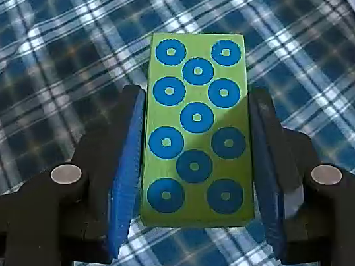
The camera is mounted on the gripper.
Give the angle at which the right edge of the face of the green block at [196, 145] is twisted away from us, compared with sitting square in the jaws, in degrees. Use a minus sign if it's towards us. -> -1
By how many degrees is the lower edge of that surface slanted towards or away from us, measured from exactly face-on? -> Towards by 15 degrees
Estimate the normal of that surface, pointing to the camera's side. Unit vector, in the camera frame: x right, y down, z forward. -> [-0.03, -0.29, -0.96]
